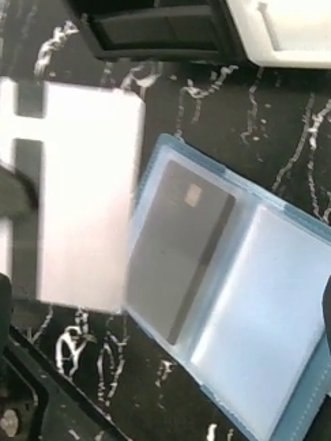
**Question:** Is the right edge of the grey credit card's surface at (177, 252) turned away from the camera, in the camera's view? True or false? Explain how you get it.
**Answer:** Normal (right, down, forward): [-0.71, -0.08, -0.70]
Result: false

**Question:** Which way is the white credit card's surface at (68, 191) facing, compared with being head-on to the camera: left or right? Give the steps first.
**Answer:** Normal (right, down, forward): [-0.18, 0.21, -0.96]
Result: left

